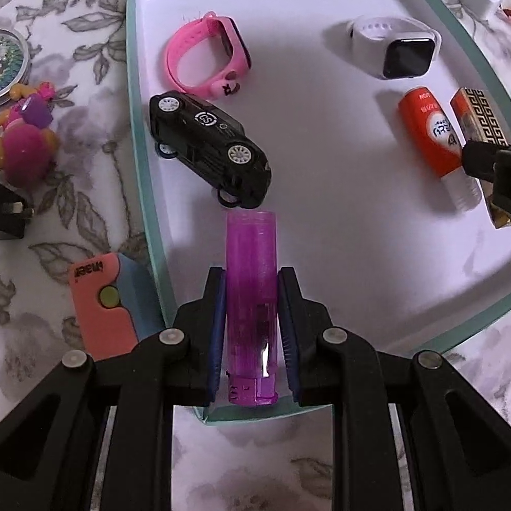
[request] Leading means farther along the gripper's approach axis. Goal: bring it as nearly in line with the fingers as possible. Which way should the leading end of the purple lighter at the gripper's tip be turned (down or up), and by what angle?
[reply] turn it 64 degrees down
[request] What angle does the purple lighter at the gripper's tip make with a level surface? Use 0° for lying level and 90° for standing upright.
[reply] 6 degrees
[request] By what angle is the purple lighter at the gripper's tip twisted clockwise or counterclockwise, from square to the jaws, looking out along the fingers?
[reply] 1 degree clockwise
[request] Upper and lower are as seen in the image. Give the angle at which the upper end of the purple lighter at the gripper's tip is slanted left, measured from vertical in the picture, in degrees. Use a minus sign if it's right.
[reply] -1
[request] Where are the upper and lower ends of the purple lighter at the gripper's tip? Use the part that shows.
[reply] 254,209 and 250,406
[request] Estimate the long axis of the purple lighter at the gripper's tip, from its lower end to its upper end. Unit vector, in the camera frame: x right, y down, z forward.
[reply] x=0.02, y=-1.00, z=0.01
